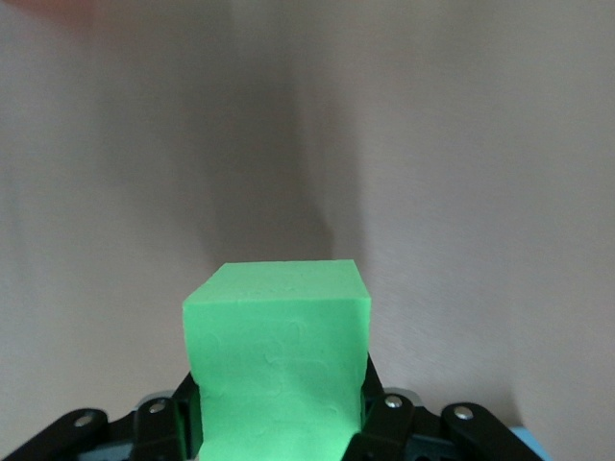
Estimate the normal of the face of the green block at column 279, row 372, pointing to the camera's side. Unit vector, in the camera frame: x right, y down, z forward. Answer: (-0.03, 0.13, -0.99)
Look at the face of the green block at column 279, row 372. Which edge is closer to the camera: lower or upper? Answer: upper
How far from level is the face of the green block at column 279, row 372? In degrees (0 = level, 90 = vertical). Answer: 2°
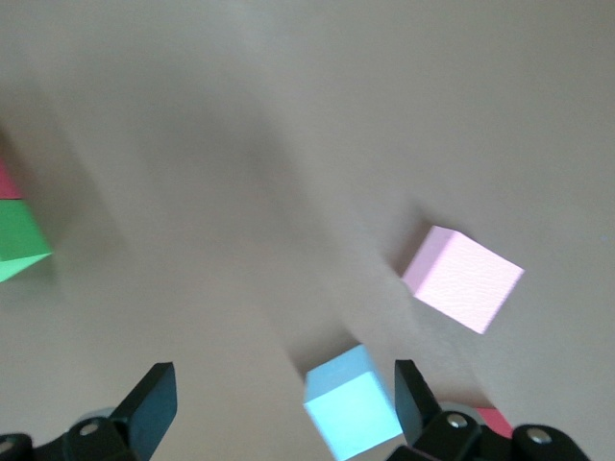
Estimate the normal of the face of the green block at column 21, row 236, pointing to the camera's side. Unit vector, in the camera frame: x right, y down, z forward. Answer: (0.89, -0.43, -0.13)
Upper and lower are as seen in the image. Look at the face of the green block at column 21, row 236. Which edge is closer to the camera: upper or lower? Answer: lower
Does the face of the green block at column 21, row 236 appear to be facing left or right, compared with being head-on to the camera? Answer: right
